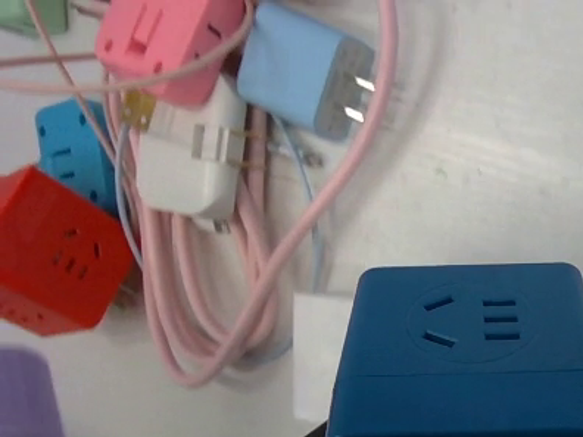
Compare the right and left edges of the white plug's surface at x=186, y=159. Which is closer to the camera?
the right edge
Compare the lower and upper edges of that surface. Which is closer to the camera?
the lower edge
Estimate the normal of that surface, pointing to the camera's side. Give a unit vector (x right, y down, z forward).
[-0.69, -0.10, -0.72]
